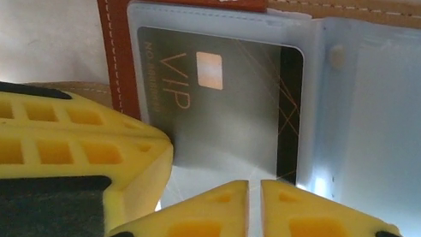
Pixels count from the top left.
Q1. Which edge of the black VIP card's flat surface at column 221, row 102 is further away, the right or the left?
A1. Left

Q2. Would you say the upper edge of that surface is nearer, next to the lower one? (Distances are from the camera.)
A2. Yes

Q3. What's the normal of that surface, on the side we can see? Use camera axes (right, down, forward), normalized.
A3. x=-0.51, y=0.45, z=-0.74

